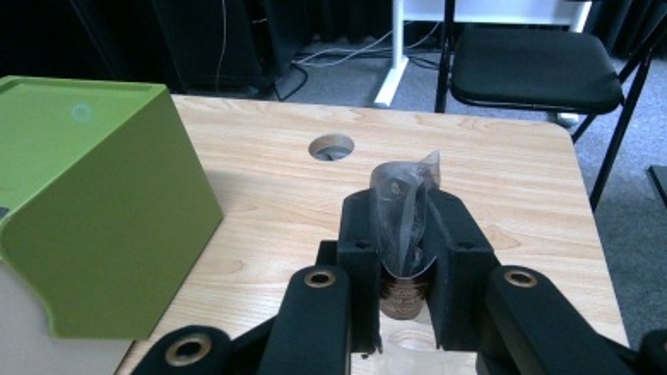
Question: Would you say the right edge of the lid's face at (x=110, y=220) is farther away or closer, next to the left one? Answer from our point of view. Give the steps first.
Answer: Normal (right, down, forward): [0.97, 0.09, -0.24]
Result: farther away

